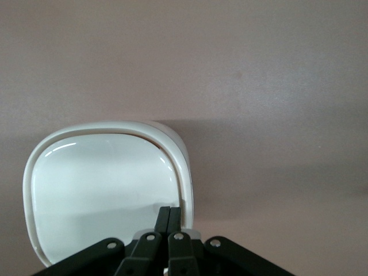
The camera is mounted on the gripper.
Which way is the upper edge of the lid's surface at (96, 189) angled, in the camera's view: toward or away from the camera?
Toward.
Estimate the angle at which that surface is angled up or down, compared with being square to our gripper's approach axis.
4 degrees down.
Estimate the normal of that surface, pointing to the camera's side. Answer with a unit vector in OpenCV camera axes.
x=-0.02, y=0.20, z=-0.98
